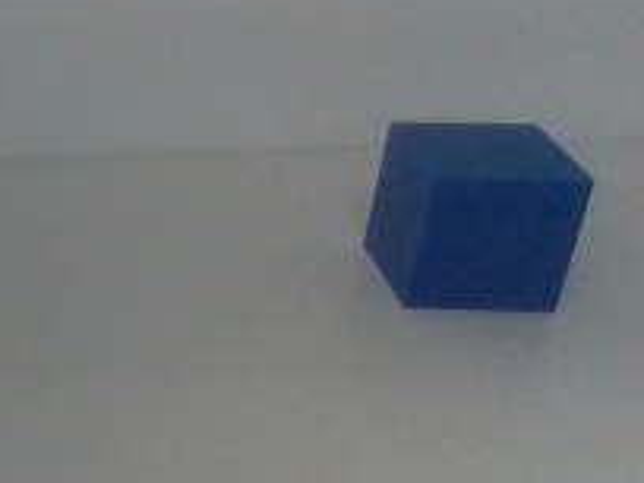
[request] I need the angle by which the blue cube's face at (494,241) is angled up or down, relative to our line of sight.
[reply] Down by 31 deg.
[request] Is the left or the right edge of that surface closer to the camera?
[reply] Left.
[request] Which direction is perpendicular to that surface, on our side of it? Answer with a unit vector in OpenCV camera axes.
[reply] (0.21, 0.50, -0.84)
